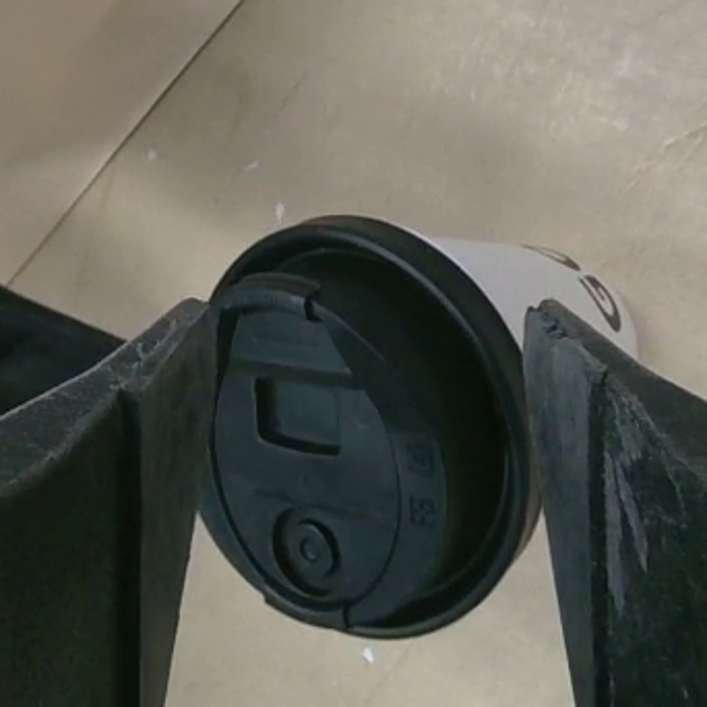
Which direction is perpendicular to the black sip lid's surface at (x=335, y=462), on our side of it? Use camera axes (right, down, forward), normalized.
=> x=-0.59, y=0.26, z=-0.77
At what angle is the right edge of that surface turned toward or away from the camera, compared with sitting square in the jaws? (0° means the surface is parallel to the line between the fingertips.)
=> 34 degrees toward the camera
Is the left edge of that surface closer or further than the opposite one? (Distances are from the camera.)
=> further
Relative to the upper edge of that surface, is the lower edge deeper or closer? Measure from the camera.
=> deeper
